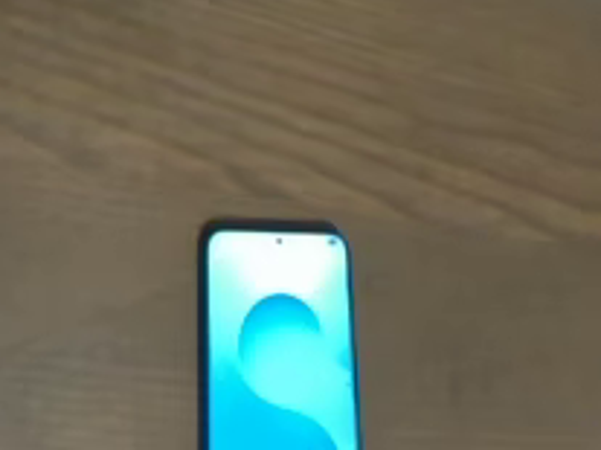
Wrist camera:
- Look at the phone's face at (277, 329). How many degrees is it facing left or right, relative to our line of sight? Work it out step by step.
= Normal (right, down, forward): [0.47, -0.09, -0.88]
Result: 27 degrees right.
